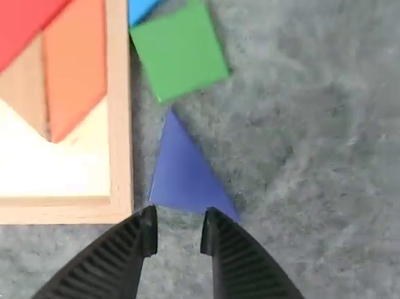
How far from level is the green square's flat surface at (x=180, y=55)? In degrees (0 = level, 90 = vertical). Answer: 1°
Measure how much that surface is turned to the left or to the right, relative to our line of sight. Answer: 0°
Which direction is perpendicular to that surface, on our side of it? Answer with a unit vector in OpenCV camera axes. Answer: x=0.07, y=0.14, z=-0.99
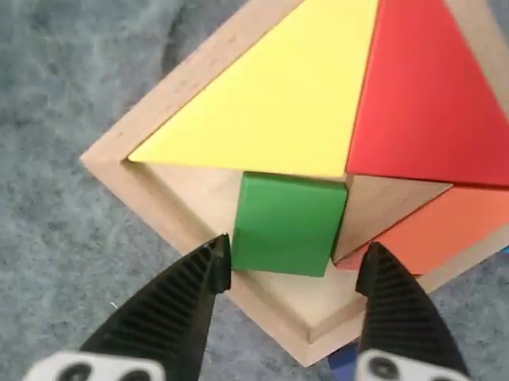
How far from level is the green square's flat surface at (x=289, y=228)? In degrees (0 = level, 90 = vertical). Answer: 1°
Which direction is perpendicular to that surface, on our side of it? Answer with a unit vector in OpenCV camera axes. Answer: x=0.06, y=0.41, z=-0.91
